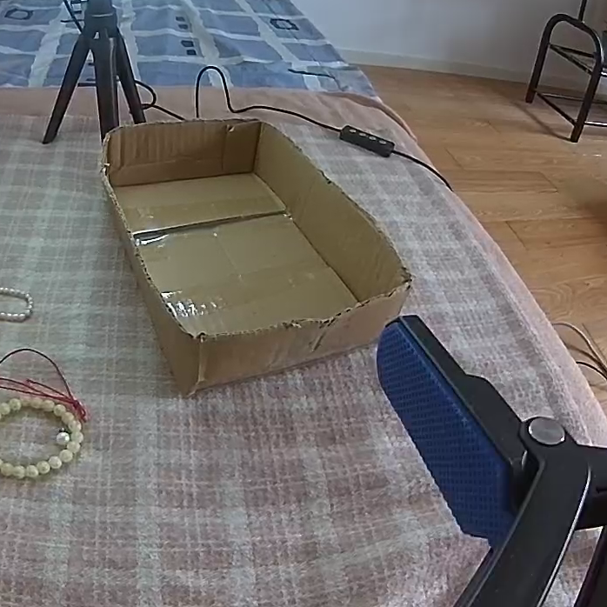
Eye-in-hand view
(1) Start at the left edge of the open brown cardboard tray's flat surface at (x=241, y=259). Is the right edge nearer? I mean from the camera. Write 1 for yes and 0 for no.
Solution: 0
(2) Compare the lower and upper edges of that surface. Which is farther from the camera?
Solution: upper
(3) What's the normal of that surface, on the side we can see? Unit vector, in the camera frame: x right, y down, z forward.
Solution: [0.19, -0.71, -0.68]
